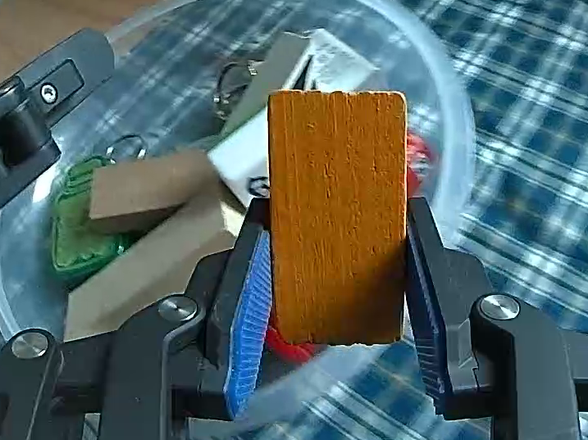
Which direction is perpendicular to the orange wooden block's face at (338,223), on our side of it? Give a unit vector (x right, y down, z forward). x=-0.10, y=0.25, z=-0.96
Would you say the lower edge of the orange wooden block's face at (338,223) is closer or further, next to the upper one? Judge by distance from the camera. further
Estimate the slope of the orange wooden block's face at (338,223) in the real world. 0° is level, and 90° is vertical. 43 deg
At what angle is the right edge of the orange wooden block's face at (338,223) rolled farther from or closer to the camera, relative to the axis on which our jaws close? 0 deg
